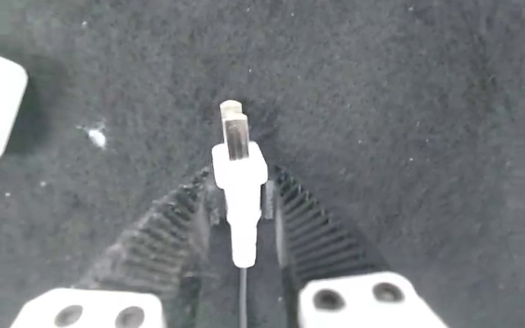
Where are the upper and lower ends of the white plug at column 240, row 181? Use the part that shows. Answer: column 233, row 100 and column 247, row 267
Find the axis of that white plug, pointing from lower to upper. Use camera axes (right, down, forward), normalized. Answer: (-0.06, -0.92, -0.38)
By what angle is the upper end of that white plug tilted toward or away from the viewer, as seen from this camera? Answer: Toward the viewer by 26°
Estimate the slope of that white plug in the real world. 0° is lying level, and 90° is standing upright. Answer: 4°
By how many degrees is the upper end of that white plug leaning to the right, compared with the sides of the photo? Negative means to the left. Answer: -5
